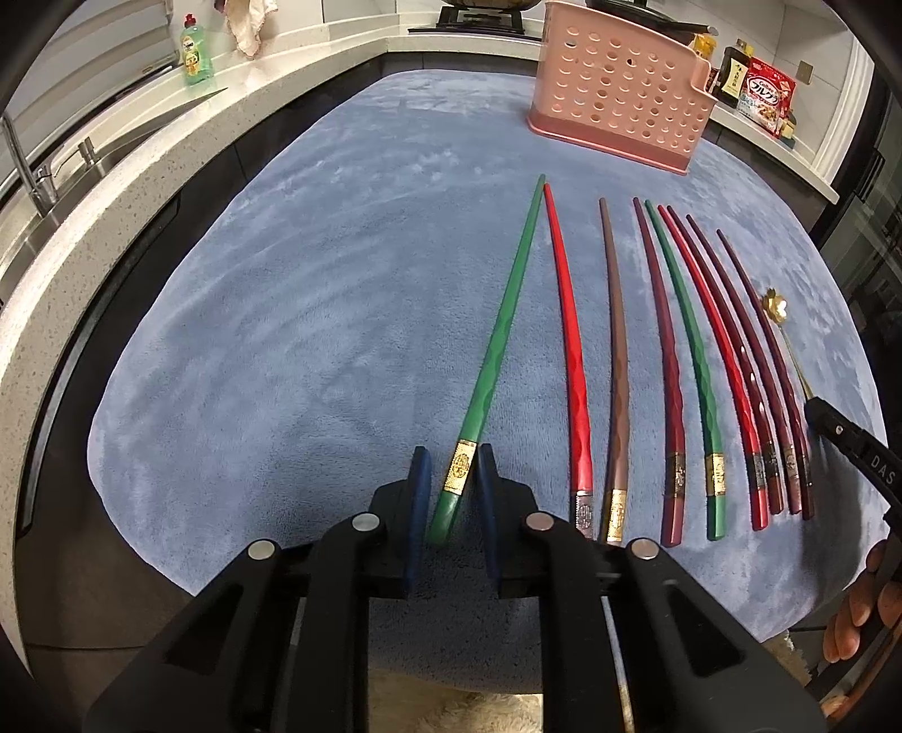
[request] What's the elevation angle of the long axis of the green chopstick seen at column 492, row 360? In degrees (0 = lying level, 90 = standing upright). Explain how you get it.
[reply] Ends: lower column 434, row 544; upper column 542, row 174
Axis, upper to lower (right, down, forward): (-0.30, 0.83, -0.47)
Up: (0.04, -0.49, -0.87)
Result: 0 deg
